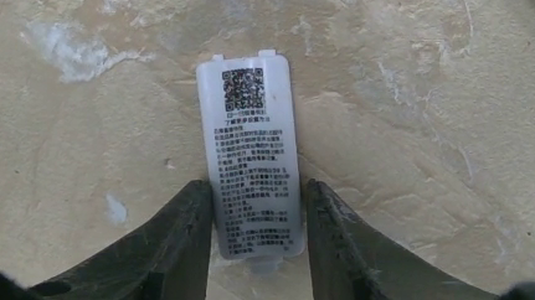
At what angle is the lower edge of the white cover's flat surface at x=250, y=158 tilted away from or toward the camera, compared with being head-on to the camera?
18° away
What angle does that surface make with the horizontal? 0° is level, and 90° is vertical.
7°
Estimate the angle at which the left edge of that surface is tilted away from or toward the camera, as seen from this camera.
4° away
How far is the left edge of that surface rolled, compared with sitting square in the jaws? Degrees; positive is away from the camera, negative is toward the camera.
3
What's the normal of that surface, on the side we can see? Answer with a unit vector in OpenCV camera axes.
x=-0.04, y=0.30, z=-0.95
